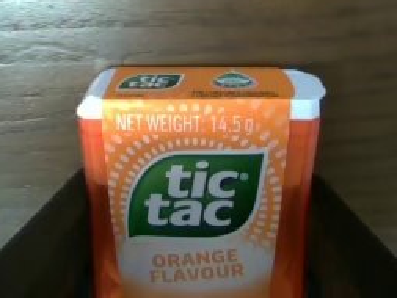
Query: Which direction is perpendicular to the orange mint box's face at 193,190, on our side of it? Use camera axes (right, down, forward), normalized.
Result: (0.03, 0.40, -0.92)
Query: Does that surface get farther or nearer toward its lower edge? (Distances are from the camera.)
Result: Farther.
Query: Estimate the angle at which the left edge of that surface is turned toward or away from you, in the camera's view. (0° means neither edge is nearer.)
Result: Toward me by 1 degree.
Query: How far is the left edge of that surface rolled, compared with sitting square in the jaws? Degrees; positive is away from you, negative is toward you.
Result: -5
